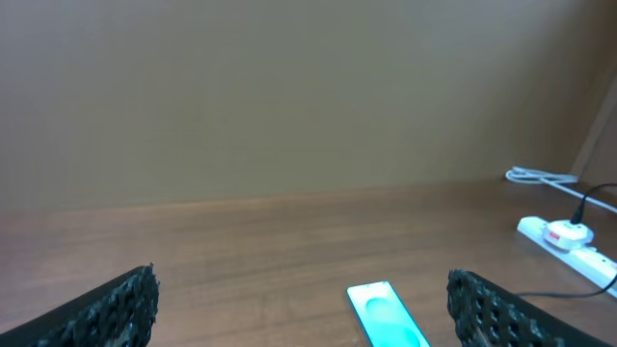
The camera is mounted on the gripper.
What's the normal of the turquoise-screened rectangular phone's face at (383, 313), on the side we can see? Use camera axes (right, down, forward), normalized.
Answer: [0.04, -0.89, -0.45]
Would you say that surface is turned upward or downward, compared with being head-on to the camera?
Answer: Upward
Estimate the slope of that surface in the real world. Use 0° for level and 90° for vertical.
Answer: 2 deg
